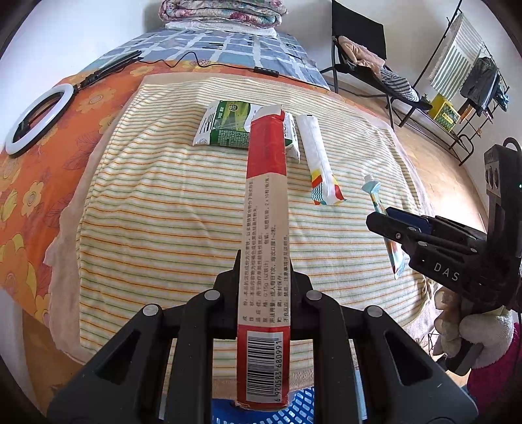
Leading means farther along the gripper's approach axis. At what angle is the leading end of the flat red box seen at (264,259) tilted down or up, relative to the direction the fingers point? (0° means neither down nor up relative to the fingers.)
up by 51°
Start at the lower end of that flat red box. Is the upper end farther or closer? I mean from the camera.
farther
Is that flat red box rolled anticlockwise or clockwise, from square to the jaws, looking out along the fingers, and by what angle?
clockwise by 2°
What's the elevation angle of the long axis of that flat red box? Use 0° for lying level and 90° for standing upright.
6°
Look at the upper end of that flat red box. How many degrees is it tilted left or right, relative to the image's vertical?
right by 1°
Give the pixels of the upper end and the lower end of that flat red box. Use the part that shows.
(267,104) and (260,410)
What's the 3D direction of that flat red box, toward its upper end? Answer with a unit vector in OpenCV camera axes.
(0.03, -0.93, 0.37)
